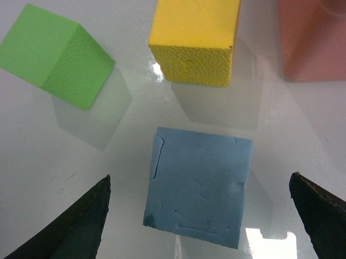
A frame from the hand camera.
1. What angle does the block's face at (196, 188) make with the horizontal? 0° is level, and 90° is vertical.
3°
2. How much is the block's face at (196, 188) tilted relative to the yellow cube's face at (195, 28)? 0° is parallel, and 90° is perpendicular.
3°
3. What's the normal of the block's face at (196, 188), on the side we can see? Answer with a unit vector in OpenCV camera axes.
(-0.19, -0.26, -0.95)
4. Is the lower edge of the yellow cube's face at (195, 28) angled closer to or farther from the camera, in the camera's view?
Closer
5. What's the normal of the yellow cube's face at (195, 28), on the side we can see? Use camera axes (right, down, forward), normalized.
(-0.20, -0.21, -0.96)
